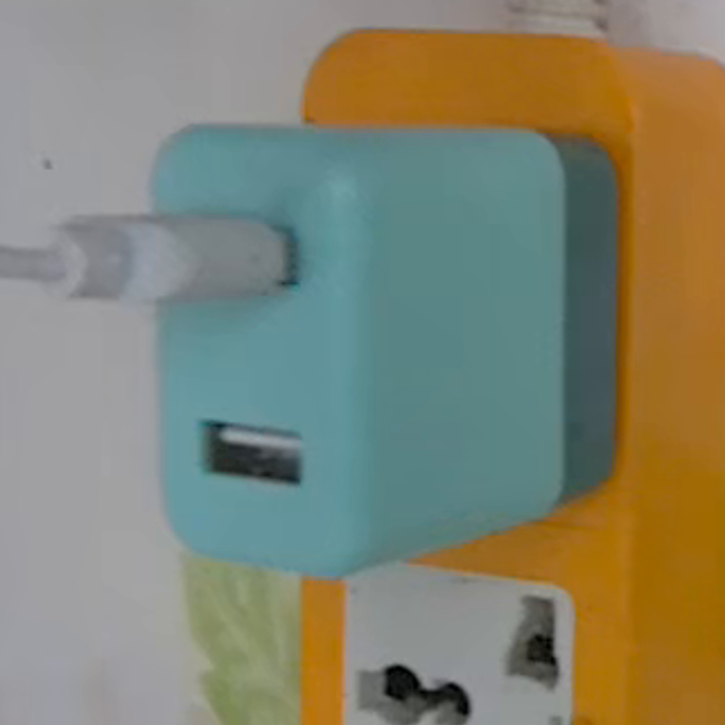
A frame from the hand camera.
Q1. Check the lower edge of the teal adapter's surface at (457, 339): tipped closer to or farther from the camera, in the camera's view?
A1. Farther.

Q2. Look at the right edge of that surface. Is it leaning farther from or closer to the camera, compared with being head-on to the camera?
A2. Farther.

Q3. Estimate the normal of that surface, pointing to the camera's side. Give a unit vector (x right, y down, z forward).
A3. x=0.70, y=0.11, z=-0.70

